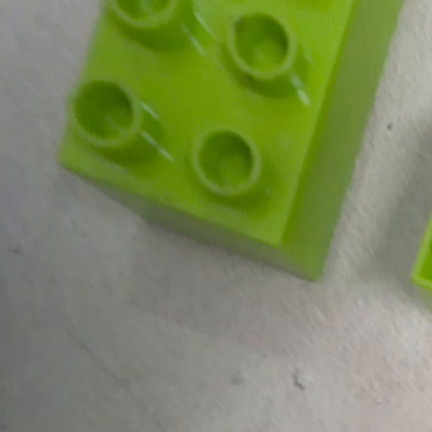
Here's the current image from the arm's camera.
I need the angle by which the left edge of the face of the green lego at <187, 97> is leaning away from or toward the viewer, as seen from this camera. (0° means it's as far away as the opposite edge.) 27° away
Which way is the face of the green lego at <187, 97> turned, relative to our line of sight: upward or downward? up
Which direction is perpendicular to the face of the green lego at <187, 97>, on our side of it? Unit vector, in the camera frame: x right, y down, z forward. (-0.41, -0.31, -0.86)
